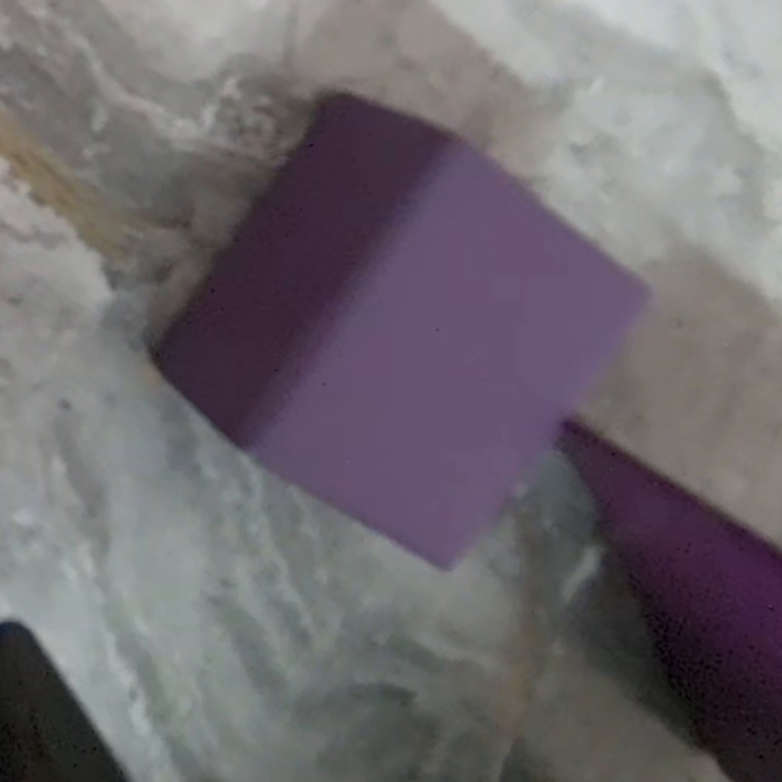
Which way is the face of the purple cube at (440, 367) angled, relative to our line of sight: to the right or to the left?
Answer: Right
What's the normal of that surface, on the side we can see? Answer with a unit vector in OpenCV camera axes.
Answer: x=0.61, y=0.45, z=-0.66
